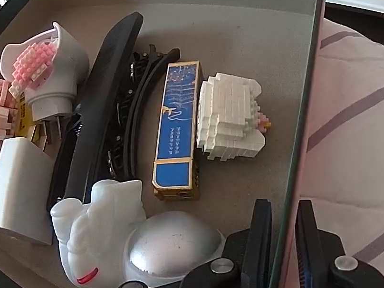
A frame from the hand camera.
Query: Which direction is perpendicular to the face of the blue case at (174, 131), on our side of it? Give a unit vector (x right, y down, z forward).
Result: x=-0.20, y=-0.47, z=-0.86
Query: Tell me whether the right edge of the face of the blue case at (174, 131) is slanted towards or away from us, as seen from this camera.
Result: towards us
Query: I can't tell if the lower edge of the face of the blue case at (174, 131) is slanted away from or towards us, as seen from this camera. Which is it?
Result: towards us
